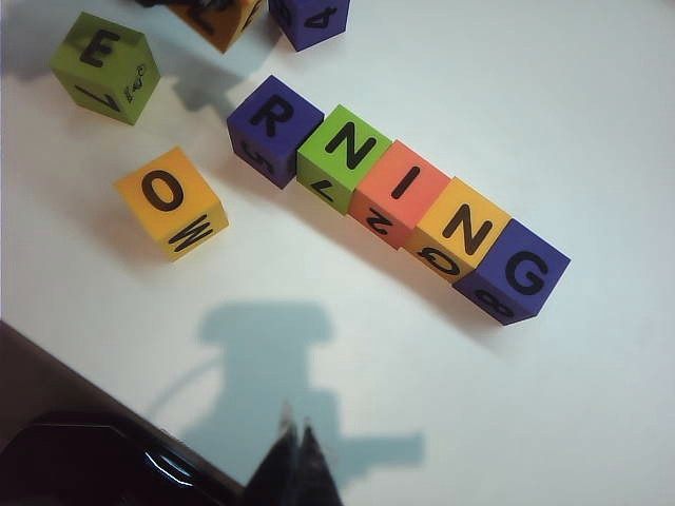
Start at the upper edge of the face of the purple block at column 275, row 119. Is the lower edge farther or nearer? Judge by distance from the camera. nearer
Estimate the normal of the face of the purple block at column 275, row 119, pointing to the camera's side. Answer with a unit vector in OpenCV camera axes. (0.09, -0.30, -0.95)
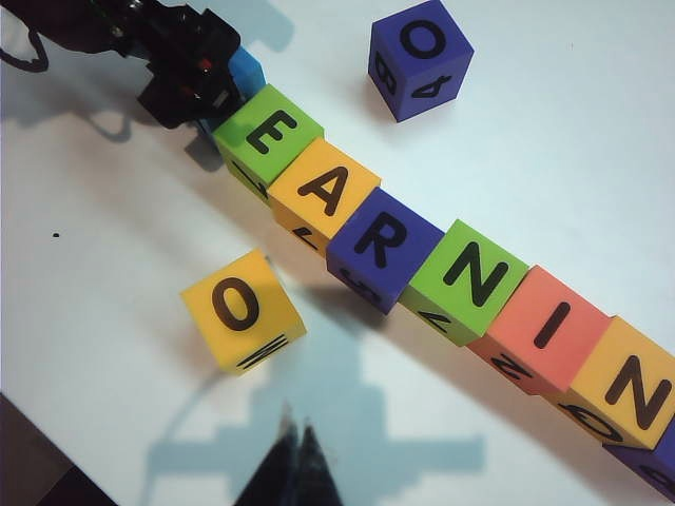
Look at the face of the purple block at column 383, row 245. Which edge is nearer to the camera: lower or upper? the lower edge
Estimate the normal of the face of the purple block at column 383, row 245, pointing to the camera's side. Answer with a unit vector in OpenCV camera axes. (-0.08, -0.34, -0.94)
